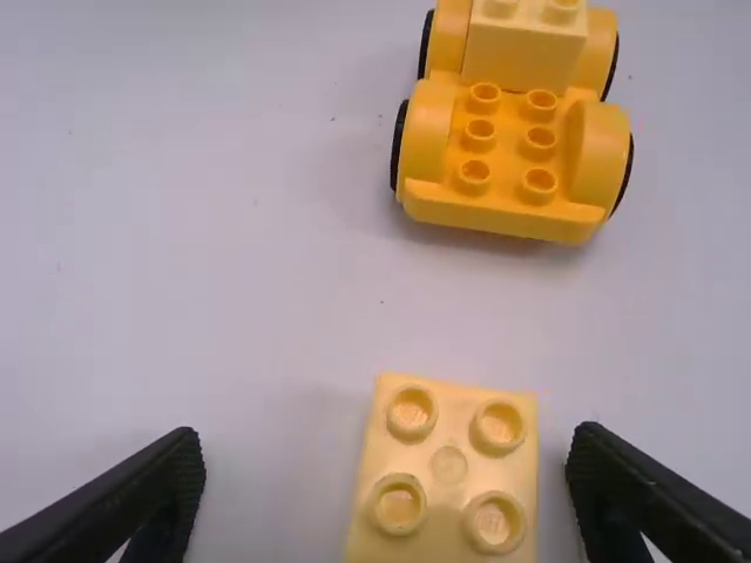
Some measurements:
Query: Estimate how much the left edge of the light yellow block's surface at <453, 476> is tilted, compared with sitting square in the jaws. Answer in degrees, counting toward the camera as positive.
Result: 0
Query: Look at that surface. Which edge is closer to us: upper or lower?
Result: the lower edge
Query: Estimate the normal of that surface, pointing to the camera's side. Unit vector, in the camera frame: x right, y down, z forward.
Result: (-0.03, -0.52, -0.85)
